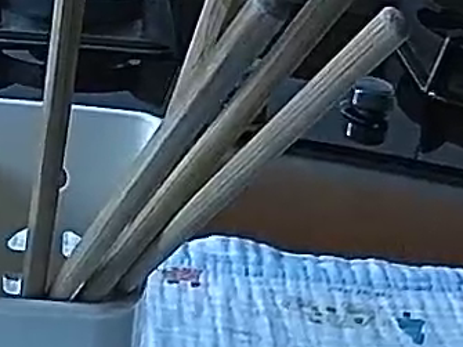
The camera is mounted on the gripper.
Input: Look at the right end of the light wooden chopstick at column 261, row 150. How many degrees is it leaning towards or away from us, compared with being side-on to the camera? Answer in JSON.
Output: {"direction": "towards", "degrees": 41}
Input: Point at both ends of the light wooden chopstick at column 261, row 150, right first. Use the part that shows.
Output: column 405, row 15 and column 116, row 287
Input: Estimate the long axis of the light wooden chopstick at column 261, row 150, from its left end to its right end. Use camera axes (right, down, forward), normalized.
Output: [0.54, -0.52, -0.66]
